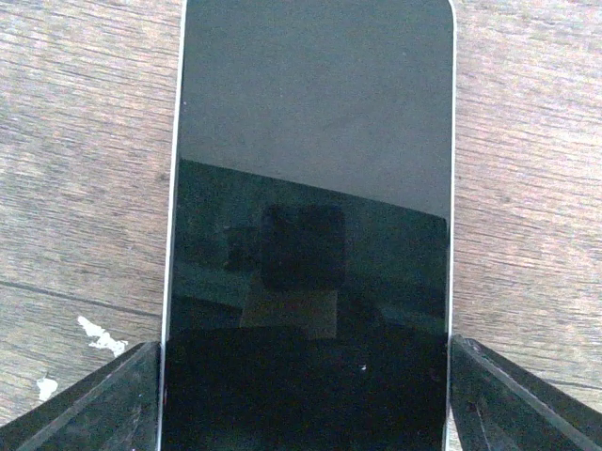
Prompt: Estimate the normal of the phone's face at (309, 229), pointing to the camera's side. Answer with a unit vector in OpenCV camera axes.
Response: x=0.05, y=-0.06, z=-1.00

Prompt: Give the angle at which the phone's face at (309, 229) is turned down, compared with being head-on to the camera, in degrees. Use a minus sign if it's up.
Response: -3

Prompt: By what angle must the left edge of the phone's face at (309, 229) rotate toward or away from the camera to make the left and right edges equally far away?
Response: Turn it 4° away from the camera.

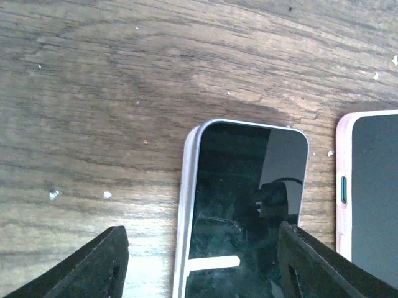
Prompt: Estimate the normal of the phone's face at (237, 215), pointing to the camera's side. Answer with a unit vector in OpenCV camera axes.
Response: x=0.30, y=0.06, z=-0.95

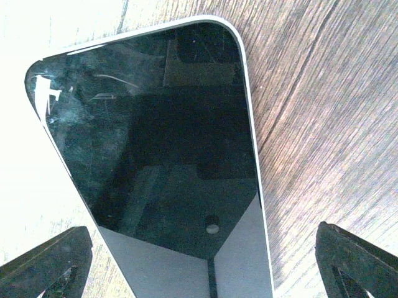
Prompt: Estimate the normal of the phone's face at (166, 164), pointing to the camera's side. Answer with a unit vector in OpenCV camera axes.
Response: x=0.01, y=0.43, z=-0.90

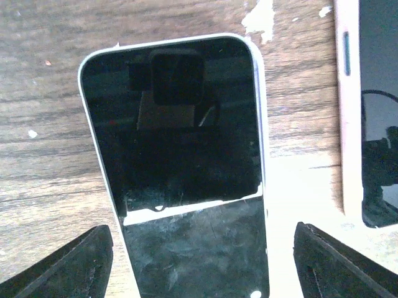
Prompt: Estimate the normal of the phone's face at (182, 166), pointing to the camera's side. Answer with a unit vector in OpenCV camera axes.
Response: x=0.13, y=0.27, z=-0.95

